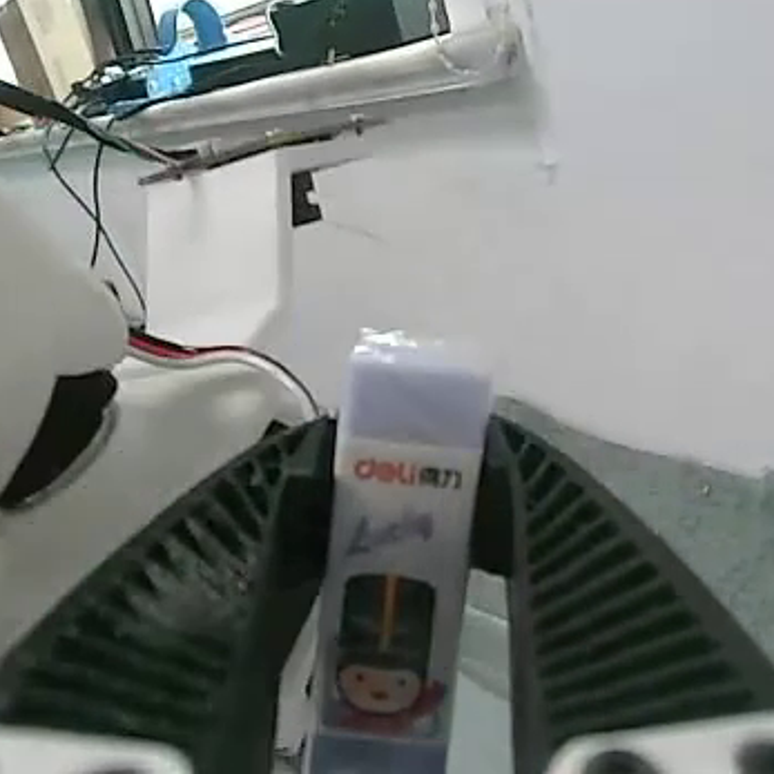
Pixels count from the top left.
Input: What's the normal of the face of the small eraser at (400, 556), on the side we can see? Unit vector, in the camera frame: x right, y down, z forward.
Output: [-0.05, 0.28, -0.96]
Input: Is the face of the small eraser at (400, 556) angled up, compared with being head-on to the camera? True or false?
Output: False
